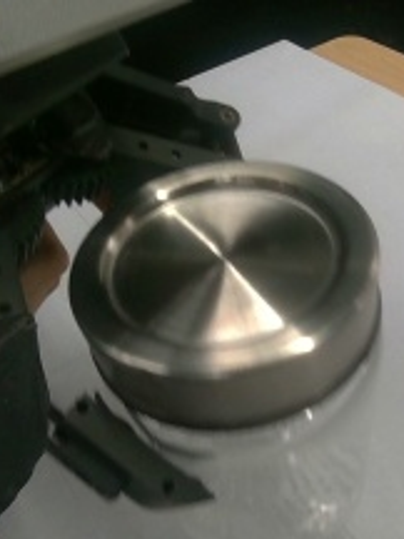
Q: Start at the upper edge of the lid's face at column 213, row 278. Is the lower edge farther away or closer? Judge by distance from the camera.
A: Closer
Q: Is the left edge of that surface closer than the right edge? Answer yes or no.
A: No
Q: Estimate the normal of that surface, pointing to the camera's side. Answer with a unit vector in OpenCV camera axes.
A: [-0.14, -0.68, -0.72]
